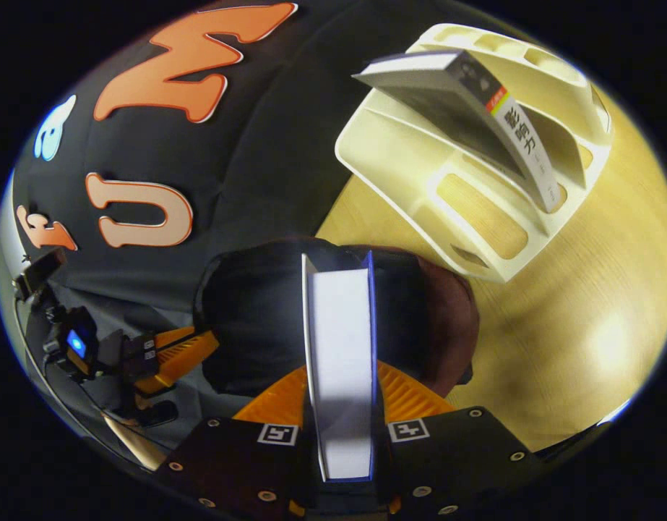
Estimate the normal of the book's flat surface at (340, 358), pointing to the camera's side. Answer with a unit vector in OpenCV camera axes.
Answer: x=-0.12, y=-0.28, z=-0.95
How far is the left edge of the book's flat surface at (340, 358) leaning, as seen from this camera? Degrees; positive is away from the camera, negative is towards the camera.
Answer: 5
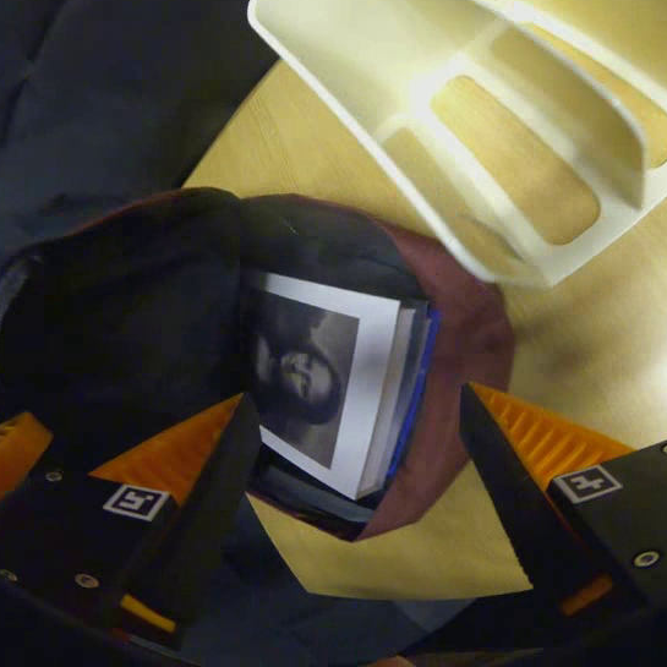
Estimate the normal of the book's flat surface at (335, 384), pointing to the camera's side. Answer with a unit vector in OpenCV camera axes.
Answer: x=-0.69, y=0.06, z=-0.72
